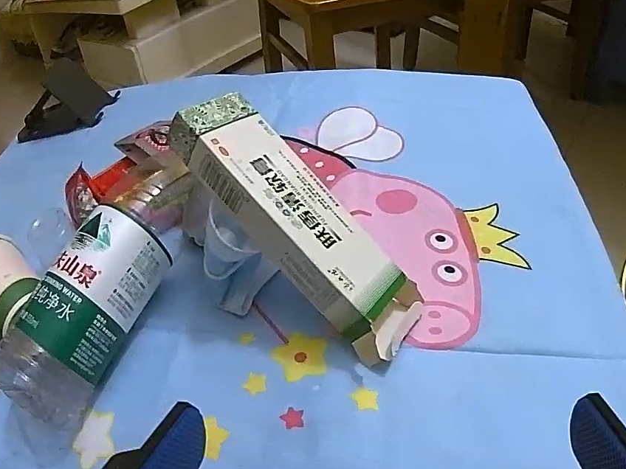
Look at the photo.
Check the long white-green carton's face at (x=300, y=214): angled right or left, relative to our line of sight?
right
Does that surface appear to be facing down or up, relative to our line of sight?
up
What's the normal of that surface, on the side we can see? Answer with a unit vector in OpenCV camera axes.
[0.47, -0.52, -0.71]
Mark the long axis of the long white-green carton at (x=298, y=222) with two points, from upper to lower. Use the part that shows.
(x=191, y=100) and (x=408, y=344)
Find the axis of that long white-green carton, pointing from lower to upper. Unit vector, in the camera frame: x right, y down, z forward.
[-0.66, -0.74, 0.09]
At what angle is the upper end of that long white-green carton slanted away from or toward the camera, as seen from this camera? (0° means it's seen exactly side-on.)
away from the camera by 9 degrees
